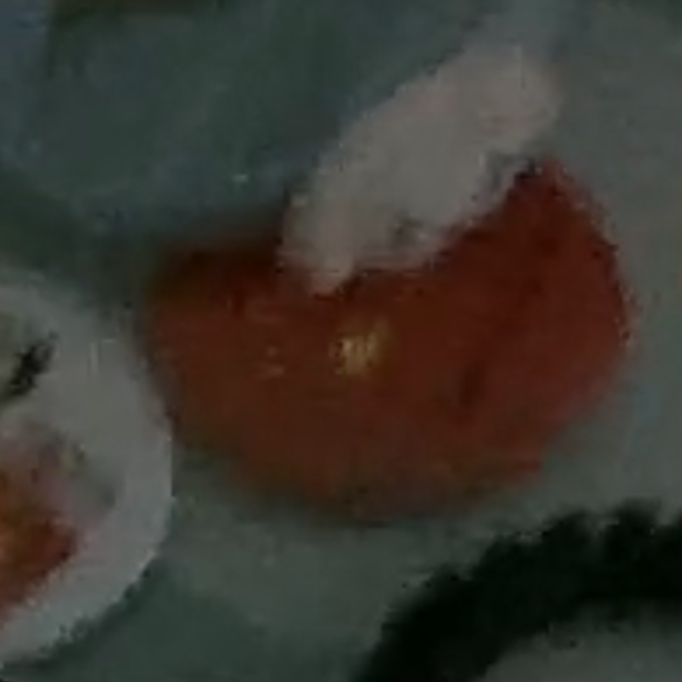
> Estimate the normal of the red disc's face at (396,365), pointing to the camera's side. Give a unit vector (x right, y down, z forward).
[0.01, -0.51, -0.86]
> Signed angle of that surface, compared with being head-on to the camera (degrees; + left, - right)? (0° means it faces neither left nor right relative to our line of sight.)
-2
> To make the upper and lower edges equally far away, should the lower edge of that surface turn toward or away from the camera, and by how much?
turn it away from the camera by 30 degrees
